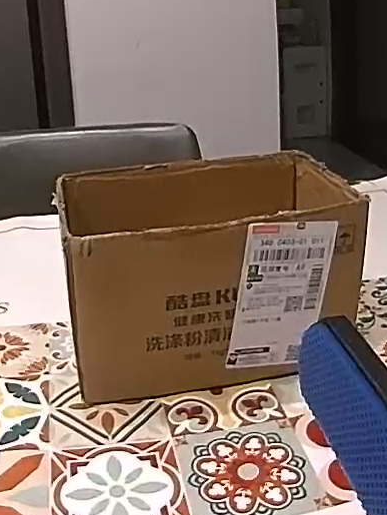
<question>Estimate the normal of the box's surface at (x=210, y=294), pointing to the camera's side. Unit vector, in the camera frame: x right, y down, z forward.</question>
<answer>[0.24, 0.44, -0.87]</answer>
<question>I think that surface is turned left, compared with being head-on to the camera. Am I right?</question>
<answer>No.</answer>
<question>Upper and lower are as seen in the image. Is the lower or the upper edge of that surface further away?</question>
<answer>Lower.</answer>
